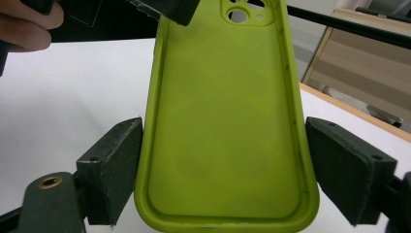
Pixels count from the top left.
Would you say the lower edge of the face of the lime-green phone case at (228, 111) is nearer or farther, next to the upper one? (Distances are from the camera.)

Nearer.

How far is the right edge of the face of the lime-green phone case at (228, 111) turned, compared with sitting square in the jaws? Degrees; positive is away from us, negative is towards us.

0

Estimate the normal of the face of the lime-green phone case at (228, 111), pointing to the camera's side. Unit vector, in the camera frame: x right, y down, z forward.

[0.00, -0.40, -0.92]

